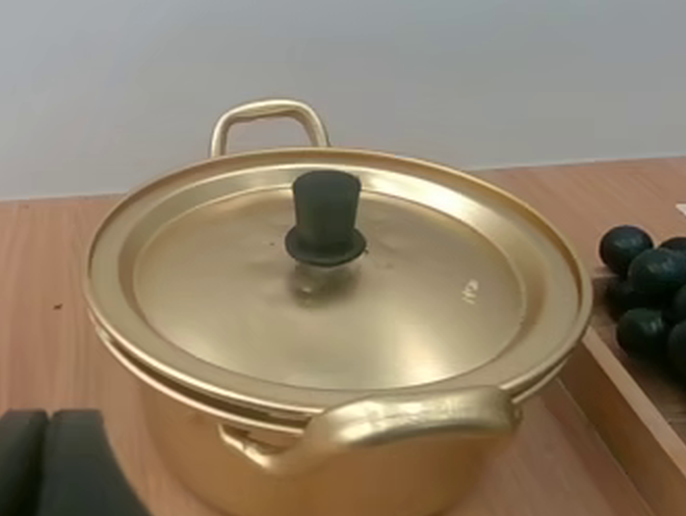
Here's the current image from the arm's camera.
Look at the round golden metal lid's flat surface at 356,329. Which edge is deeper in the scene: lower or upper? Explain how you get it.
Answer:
Normal (right, down, forward): (0.06, -0.85, -0.52)
Result: upper
